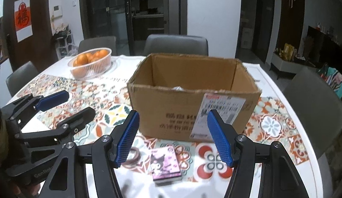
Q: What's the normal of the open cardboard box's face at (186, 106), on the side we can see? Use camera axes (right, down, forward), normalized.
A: x=-0.15, y=0.64, z=-0.75
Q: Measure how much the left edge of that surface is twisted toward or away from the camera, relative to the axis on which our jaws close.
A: 8 deg away
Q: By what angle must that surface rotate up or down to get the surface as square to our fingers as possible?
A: turn it 16 deg up
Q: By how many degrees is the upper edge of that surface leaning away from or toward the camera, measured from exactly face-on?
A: 43 deg toward
